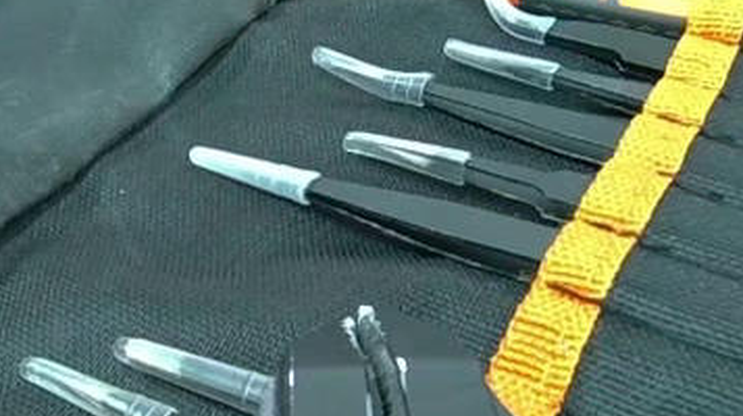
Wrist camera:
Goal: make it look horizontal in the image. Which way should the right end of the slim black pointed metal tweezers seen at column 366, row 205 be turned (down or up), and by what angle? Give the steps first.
Ends: right column 547, row 258; left column 190, row 154
Result: turn it up by 16 degrees

